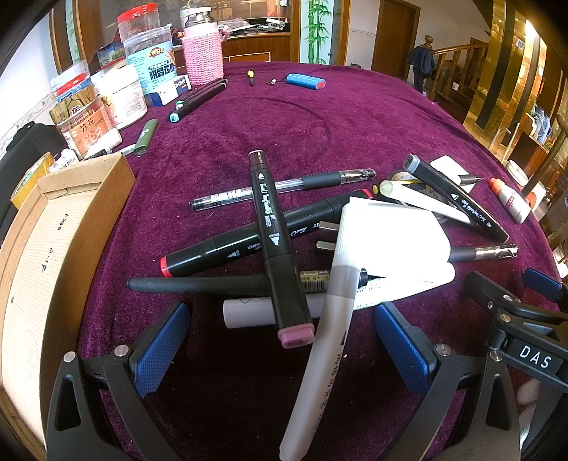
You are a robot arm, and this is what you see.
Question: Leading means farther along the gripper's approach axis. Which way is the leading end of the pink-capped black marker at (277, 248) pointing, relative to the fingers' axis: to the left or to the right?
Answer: to the left

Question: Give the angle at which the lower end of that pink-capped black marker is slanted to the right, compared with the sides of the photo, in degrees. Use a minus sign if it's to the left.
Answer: 12

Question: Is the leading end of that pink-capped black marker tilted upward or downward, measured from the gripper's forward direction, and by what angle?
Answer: upward by 34°

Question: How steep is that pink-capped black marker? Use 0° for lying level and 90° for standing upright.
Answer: 6°

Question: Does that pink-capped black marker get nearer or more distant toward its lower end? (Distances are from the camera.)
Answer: nearer

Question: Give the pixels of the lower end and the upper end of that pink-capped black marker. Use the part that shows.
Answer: (298, 347) and (257, 150)

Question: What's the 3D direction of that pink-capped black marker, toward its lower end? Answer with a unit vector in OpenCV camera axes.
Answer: x=0.18, y=0.73, z=-0.66

